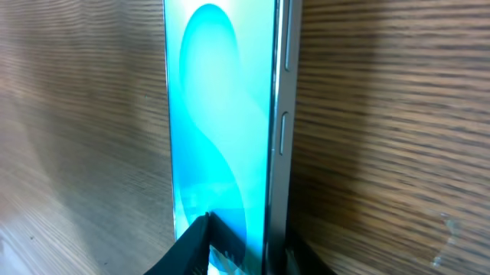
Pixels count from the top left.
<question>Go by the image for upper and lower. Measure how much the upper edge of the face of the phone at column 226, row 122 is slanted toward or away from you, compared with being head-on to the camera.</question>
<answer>8 degrees toward</answer>
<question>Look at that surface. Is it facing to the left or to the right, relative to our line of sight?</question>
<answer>left</answer>
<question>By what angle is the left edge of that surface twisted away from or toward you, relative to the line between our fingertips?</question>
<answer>40 degrees away</answer>
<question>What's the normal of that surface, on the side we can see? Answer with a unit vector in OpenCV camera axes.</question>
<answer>x=-0.65, y=0.14, z=-0.75</answer>
